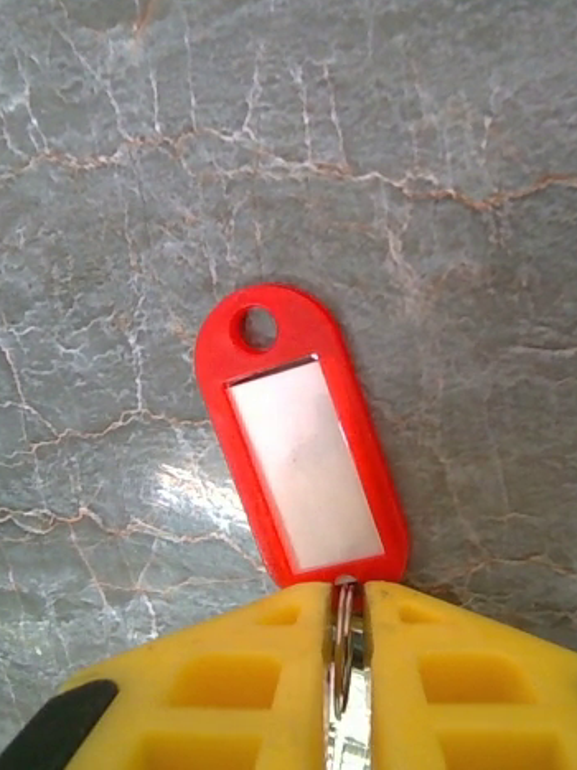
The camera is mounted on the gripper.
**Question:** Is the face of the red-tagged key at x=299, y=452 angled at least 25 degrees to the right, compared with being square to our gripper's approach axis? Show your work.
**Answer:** Normal (right, down, forward): (-0.35, 0.19, -0.92)
Fingers: (0.08, -0.46, 0.88)
Result: nope

